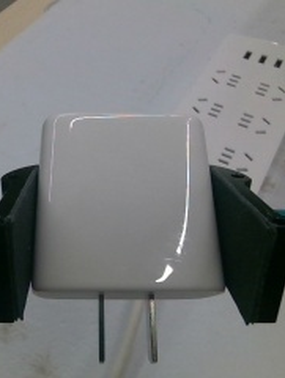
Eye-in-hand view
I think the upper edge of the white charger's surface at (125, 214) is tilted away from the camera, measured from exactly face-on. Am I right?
Yes

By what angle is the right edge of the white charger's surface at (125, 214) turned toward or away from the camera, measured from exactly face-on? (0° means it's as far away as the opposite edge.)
Away by 3°

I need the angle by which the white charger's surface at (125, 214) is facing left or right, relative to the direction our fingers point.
Left by 3°

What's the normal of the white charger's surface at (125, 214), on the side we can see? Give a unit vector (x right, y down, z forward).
(0.10, -0.35, -0.93)

